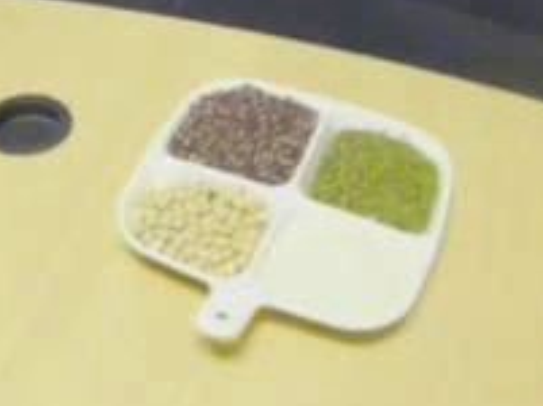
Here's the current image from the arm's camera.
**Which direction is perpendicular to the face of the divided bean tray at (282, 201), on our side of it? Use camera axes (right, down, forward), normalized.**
x=0.13, y=-0.69, z=-0.71

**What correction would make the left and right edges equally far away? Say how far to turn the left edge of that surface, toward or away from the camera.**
turn it away from the camera by 11°

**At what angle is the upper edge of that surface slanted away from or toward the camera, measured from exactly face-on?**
away by 44°

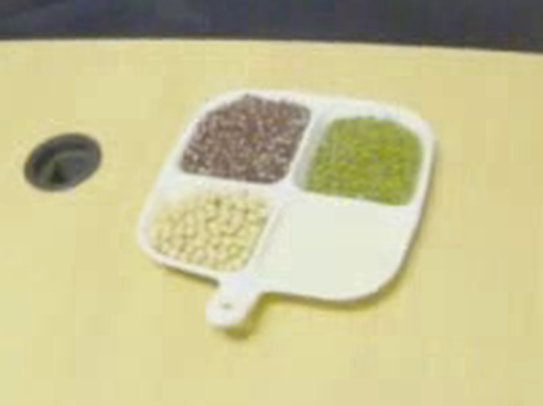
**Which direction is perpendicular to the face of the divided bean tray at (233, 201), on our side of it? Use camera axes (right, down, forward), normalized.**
x=-0.09, y=-0.67, z=-0.74

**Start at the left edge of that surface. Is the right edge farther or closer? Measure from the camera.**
closer

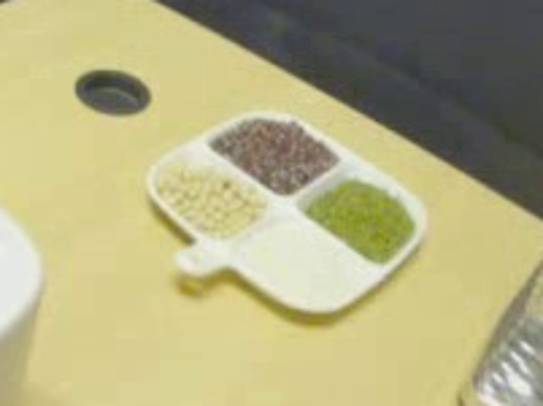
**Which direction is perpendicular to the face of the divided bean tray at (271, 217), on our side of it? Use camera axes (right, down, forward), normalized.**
x=0.32, y=-0.68, z=-0.66

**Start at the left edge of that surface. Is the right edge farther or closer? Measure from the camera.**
farther

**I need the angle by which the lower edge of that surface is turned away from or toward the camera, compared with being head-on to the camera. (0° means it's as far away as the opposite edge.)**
toward by 45°

